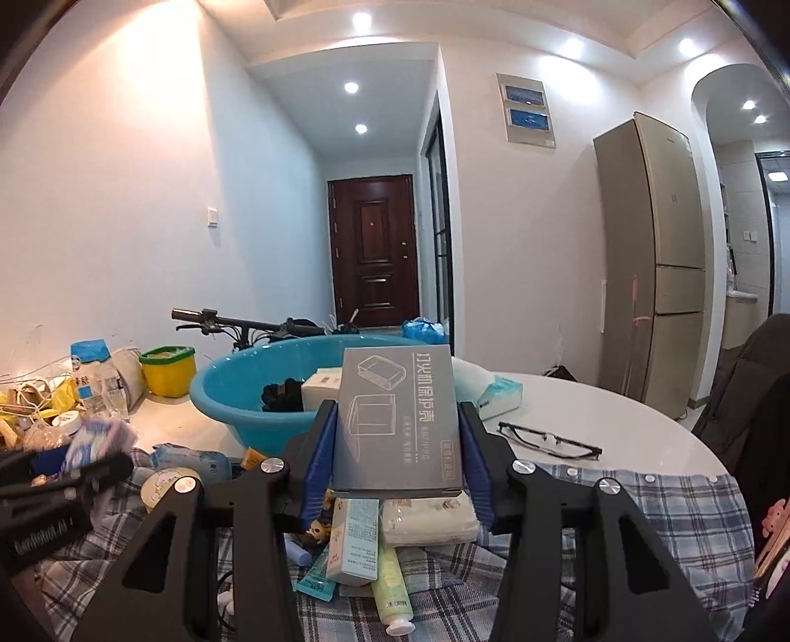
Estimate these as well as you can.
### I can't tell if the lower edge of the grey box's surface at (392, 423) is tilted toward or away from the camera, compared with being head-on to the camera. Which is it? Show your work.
Normal (right, down, forward): x=-0.09, y=-0.68, z=-0.72
Result: Toward the camera

